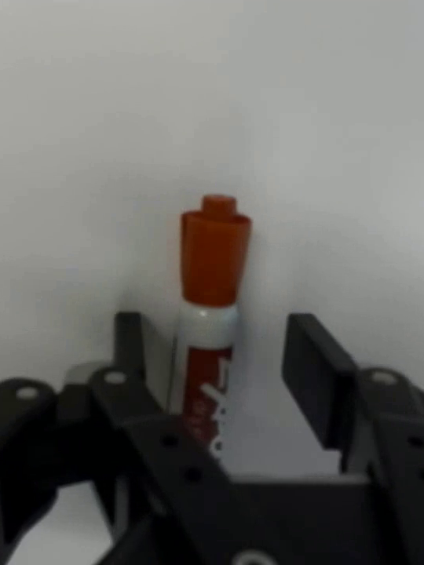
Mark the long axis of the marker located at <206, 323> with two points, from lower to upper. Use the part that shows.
<194, 453> and <217, 195>
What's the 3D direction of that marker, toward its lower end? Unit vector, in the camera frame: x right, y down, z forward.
[-0.08, 0.96, 0.27]
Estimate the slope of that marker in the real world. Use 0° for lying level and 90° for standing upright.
1 deg
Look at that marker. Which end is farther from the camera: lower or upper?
Lower
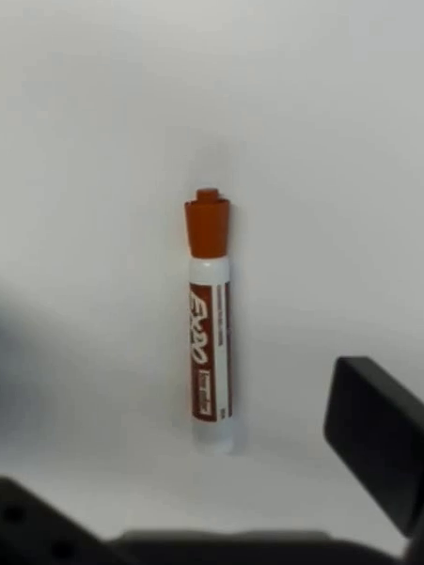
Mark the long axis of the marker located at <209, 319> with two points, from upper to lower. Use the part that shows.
<207, 188> and <212, 451>
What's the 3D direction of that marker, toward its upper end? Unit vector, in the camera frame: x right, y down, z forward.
[-0.02, -0.95, -0.32]
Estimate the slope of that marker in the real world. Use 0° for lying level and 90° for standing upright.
2 deg
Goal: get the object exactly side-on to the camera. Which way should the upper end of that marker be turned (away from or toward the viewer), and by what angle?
Turn it away from the viewer by 23 deg
